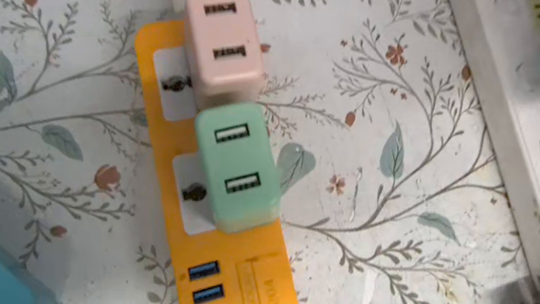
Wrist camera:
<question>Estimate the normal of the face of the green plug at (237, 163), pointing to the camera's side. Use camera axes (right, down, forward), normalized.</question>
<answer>[0.04, -0.23, -0.97]</answer>
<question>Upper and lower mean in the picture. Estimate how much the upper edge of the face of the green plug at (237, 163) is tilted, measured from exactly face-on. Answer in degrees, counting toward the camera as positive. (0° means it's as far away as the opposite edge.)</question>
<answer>-12</answer>
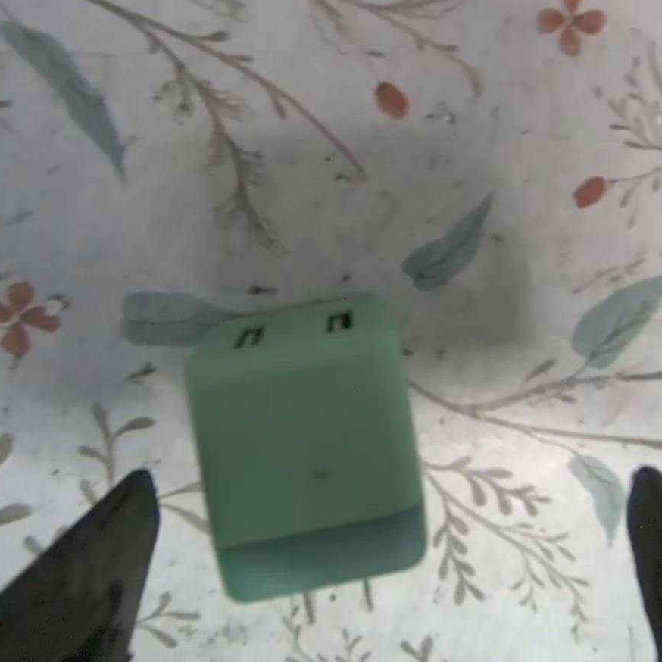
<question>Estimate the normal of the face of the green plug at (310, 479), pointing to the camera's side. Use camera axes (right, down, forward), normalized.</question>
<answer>[-0.04, 0.30, -0.95]</answer>
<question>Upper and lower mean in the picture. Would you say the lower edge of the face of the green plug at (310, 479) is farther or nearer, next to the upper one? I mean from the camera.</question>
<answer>Farther.</answer>
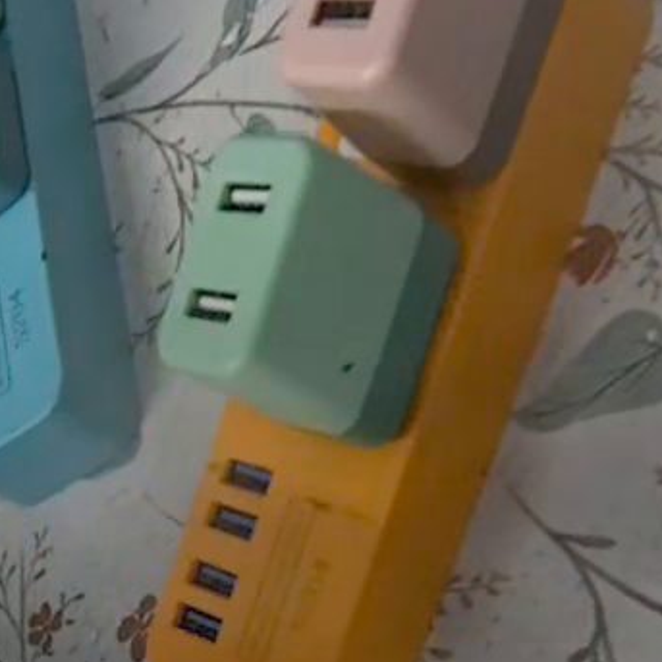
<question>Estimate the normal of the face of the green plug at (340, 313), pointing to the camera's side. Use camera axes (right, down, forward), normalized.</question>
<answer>[0.70, 0.13, -0.70]</answer>
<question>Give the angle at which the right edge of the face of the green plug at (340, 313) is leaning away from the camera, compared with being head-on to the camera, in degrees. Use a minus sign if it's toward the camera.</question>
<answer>45</answer>
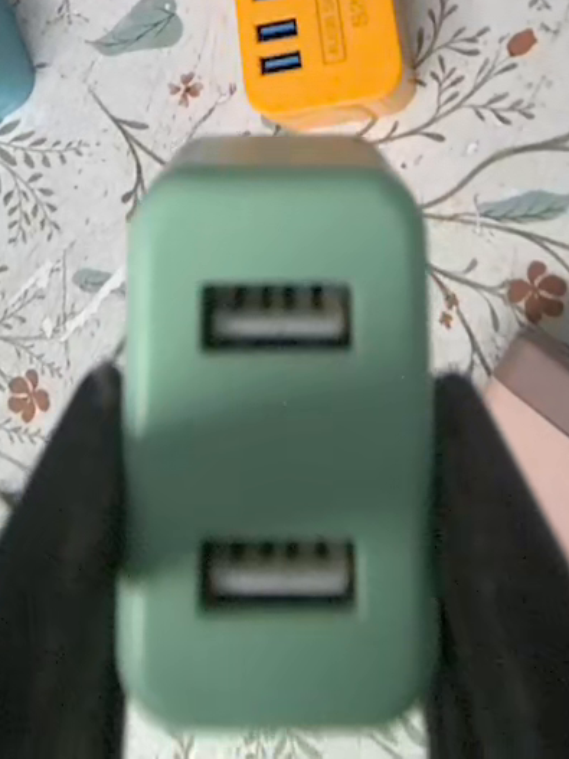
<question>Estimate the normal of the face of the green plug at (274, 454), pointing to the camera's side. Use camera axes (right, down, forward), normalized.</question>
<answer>[-0.03, 0.26, -0.97]</answer>
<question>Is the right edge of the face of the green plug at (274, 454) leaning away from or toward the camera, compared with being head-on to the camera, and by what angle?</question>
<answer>Toward by 2°.</answer>
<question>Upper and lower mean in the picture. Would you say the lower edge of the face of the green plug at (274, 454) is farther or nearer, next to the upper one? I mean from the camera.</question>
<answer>Farther.</answer>
